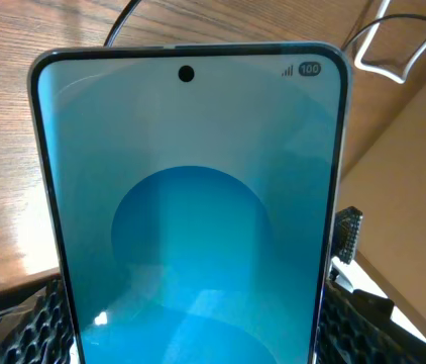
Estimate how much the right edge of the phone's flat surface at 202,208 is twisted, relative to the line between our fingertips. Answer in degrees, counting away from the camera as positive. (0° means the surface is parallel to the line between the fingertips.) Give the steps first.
Normal (right, down, forward): [0.05, 0.30, -0.95]
Line between the fingertips: [1.00, 0.01, 0.05]
Result: 0
